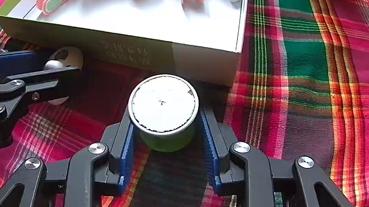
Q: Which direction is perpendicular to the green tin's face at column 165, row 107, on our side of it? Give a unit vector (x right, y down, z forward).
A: x=-0.02, y=-0.46, z=-0.89
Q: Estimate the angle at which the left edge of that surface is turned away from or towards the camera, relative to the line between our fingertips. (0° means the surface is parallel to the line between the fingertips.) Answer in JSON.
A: {"direction": "away", "degrees": 5}
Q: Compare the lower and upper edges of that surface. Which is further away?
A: Upper.
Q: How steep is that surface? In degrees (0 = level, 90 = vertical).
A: 3°.
